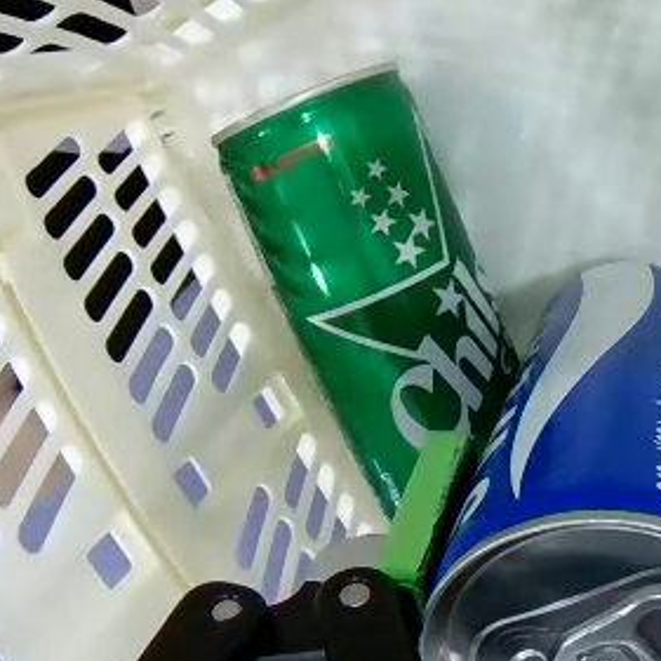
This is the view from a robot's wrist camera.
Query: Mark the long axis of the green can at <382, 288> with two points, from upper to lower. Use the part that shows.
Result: <314, 87> and <460, 486>
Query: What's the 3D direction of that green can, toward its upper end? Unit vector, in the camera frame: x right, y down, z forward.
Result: (-0.36, -0.91, -0.20)
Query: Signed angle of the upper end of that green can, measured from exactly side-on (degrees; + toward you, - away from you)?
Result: 11
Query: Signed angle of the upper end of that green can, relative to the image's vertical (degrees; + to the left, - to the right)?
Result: 20
